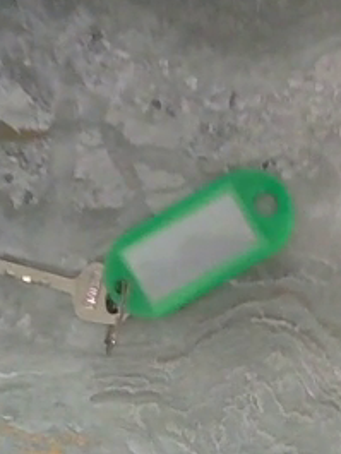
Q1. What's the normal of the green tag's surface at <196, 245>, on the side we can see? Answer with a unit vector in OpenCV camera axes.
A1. x=-0.10, y=-0.05, z=-0.99

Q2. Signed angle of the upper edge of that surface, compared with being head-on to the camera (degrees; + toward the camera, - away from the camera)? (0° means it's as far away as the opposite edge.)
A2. -1

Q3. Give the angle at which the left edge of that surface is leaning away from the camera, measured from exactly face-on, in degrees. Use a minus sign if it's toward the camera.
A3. 3

